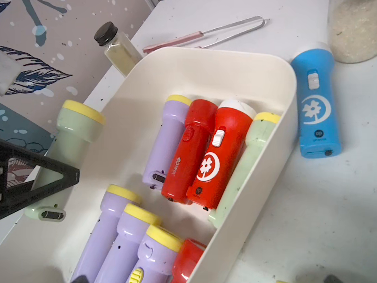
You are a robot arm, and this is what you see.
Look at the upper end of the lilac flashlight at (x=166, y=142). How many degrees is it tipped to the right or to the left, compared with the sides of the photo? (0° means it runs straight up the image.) Right by 18 degrees.
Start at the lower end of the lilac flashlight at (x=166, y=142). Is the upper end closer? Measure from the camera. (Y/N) N
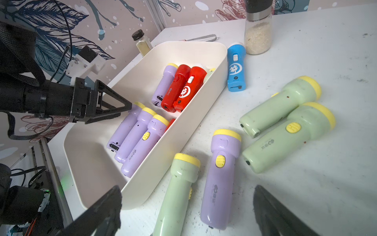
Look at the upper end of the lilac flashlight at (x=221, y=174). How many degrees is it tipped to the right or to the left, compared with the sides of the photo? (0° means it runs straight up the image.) Right by 9 degrees.
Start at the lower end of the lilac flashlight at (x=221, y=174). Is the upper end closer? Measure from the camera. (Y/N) N
